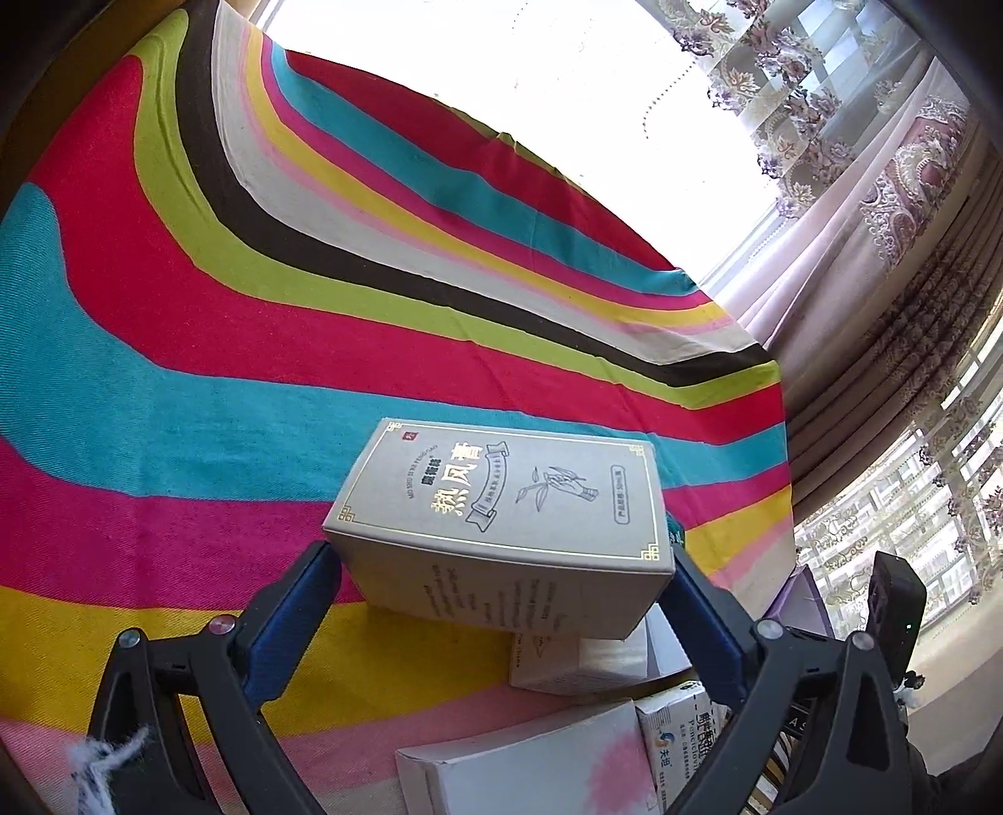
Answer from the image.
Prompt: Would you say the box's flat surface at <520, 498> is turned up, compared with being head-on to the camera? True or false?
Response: True.

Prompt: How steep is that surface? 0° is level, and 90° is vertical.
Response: 35 deg.

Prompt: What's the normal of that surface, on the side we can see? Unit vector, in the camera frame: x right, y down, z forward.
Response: (-0.03, -0.80, -0.60)

